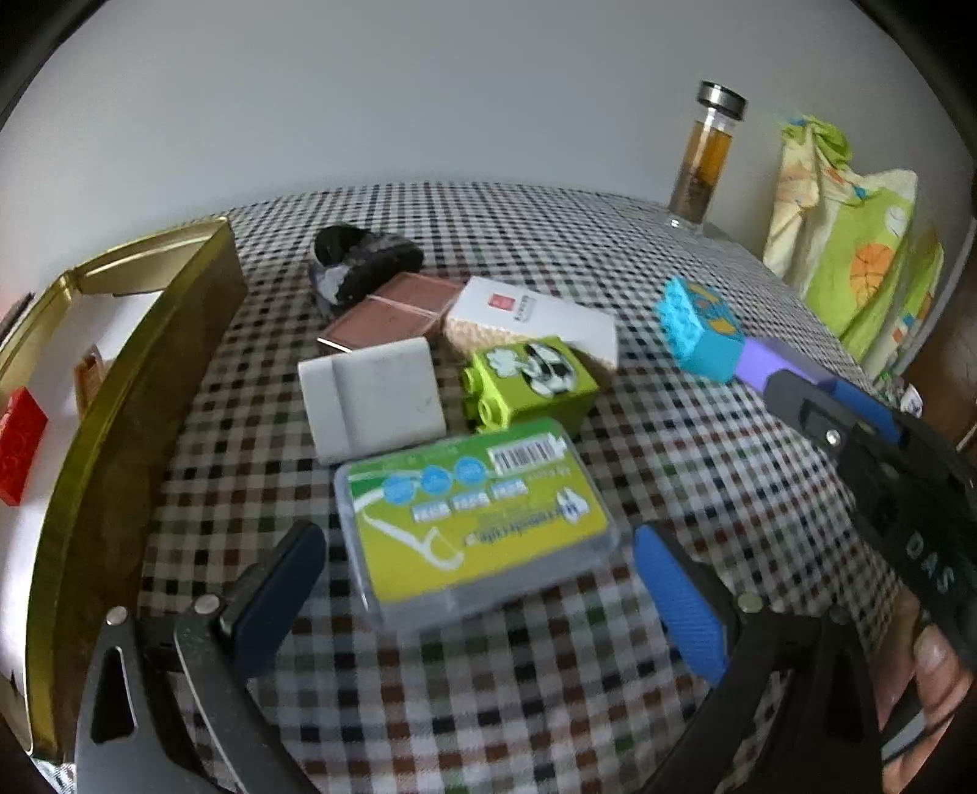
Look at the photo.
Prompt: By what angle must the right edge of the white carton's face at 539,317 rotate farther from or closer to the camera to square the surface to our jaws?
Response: Turn it closer to the camera by 4 degrees

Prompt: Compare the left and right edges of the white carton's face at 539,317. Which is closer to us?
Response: Left

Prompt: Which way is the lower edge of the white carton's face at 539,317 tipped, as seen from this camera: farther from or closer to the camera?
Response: Closer

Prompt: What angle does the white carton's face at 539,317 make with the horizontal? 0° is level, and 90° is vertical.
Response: 1 degree

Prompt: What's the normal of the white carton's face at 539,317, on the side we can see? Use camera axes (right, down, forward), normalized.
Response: (0.11, -0.66, -0.75)

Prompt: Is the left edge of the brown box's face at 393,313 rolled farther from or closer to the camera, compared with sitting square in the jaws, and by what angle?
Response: Closer by 3 degrees

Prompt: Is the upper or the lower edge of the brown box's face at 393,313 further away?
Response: Upper

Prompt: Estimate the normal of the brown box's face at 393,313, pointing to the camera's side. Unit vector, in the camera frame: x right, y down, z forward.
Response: (0.09, -0.68, -0.72)

